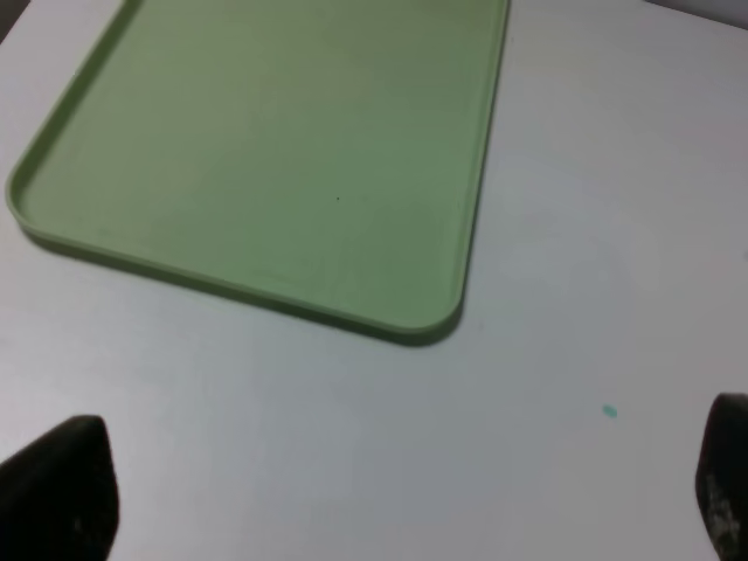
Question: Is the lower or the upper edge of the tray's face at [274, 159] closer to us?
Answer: the lower edge

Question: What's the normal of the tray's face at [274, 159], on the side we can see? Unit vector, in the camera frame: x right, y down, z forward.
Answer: [0.14, -0.52, -0.84]

